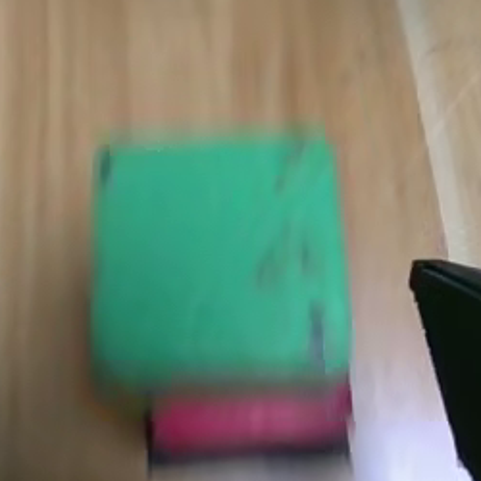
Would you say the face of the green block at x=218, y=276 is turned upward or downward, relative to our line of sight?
up
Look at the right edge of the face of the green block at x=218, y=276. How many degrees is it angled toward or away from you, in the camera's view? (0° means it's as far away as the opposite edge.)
0°
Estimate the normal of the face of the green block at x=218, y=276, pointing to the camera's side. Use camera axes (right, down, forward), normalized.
x=0.03, y=-0.35, z=-0.94
